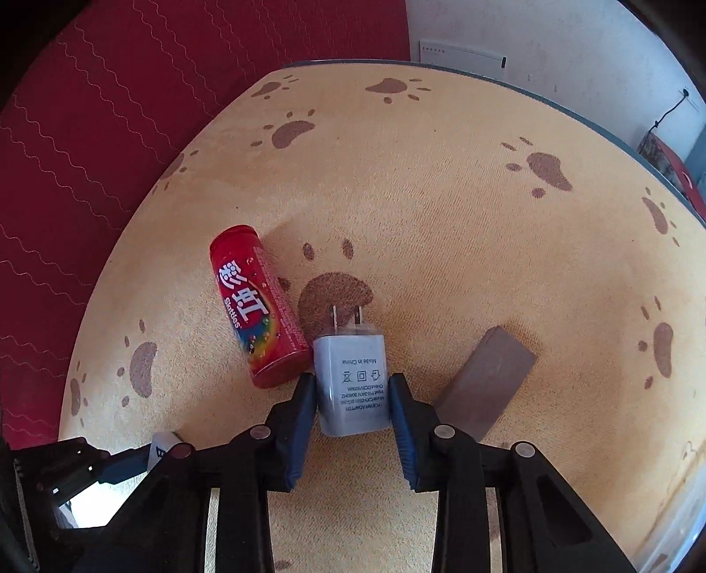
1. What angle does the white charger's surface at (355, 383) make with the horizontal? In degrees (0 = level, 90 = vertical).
25 degrees.
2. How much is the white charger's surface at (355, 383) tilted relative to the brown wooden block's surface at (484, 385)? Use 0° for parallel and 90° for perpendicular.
25 degrees.
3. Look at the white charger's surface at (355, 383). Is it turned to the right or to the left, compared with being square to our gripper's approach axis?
Right.
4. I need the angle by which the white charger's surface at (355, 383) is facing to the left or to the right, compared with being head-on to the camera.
15 degrees right.
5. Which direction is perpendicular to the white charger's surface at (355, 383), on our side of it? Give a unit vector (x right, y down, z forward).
(0.26, -0.32, -0.91)
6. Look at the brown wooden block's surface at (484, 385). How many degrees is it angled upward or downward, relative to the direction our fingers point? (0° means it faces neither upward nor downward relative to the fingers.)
31 degrees up.
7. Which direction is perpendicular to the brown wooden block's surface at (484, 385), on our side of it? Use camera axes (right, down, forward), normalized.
(-0.17, -0.36, -0.92)
